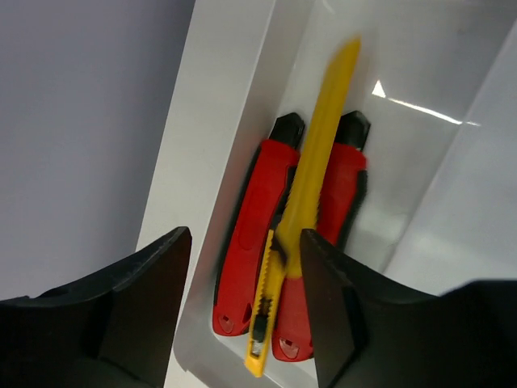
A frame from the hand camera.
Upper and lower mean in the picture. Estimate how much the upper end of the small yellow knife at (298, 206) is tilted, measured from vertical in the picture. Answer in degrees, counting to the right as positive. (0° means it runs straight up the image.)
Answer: 18
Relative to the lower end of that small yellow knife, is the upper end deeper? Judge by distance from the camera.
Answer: No.
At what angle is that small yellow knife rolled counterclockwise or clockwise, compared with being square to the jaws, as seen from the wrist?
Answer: CW by 19°.
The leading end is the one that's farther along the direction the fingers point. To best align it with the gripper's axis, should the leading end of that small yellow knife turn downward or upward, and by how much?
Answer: Turn it down by 53°.
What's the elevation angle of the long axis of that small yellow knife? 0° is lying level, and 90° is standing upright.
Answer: 3°.
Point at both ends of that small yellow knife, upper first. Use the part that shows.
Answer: (352, 36) and (245, 372)
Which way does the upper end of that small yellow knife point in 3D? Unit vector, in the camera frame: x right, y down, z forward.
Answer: x=0.27, y=-0.94, z=-0.22
